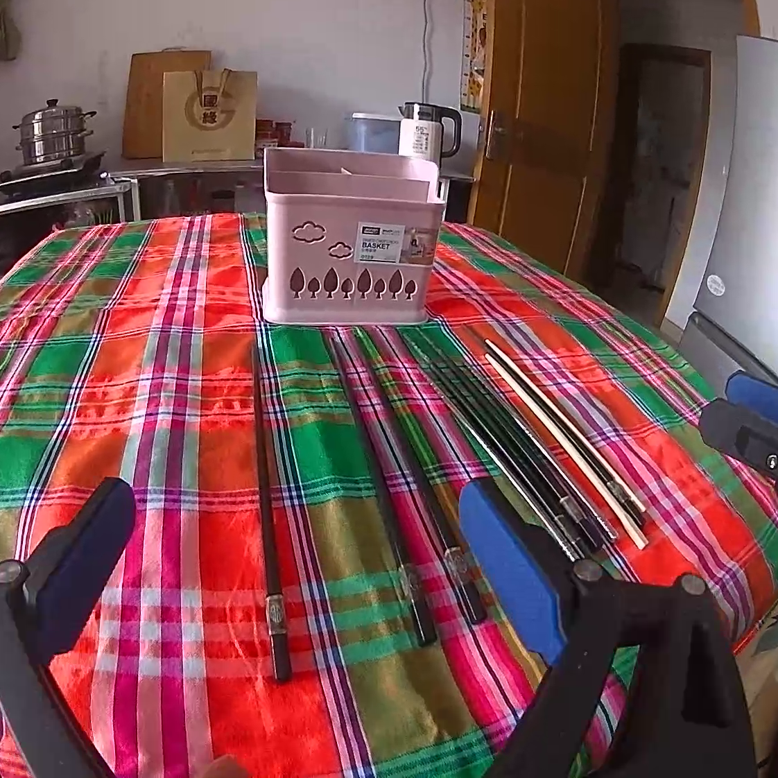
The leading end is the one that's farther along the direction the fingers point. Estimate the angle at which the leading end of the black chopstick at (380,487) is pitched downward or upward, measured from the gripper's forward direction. 18° up
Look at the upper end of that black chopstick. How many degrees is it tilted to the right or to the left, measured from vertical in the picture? 18° left
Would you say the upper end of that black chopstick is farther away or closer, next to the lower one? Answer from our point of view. Farther away
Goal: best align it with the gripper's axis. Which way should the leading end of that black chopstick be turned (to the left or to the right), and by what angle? Turn it 6° right
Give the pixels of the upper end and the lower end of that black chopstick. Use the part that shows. (326,328) and (429,644)
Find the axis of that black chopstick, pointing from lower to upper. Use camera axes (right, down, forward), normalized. x=-0.28, y=-0.59, z=0.76
